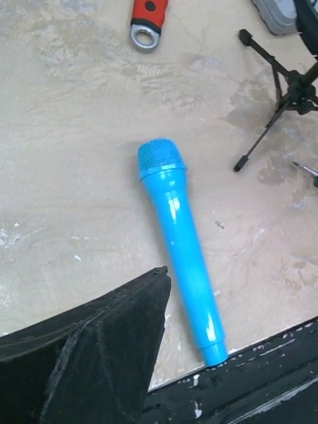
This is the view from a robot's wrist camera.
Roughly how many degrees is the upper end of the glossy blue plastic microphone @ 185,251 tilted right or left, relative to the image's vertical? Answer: 16 degrees left
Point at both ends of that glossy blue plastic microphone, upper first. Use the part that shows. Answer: 154,139 and 217,364
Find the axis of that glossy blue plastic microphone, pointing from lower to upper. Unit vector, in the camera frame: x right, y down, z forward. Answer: x=-0.25, y=-0.96, z=0.08
